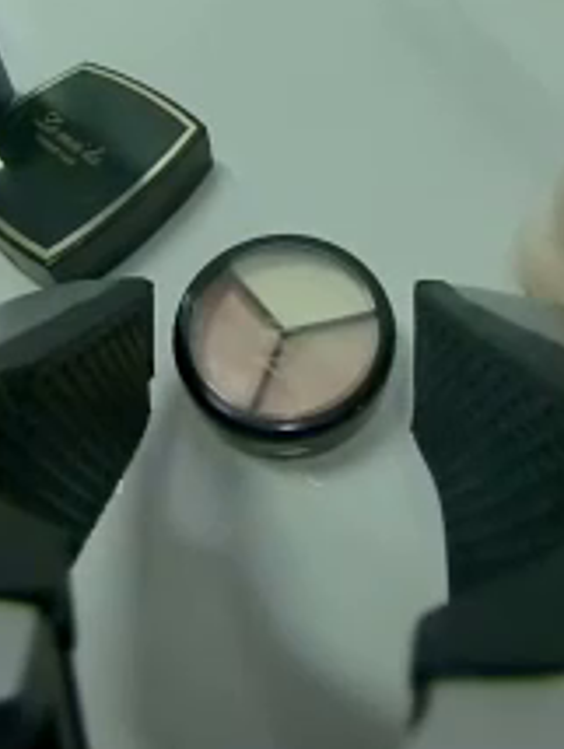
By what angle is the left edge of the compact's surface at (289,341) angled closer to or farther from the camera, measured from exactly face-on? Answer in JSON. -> {"direction": "farther", "degrees": 4}
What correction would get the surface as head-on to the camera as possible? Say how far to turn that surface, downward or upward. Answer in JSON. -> {"turn": "down", "degrees": 20}
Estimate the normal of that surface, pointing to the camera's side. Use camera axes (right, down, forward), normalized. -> x=-0.08, y=-0.29, z=-0.95
